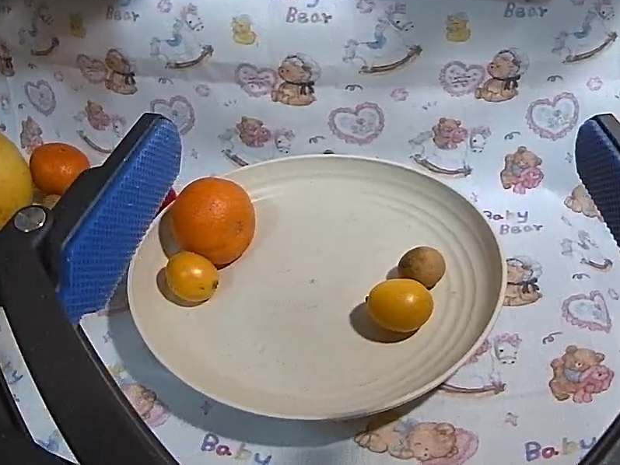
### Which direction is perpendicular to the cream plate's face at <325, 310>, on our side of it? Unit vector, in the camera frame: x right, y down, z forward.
(-0.11, -0.70, -0.71)

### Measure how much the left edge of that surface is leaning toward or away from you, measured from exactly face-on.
away by 7 degrees

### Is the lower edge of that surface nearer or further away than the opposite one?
nearer

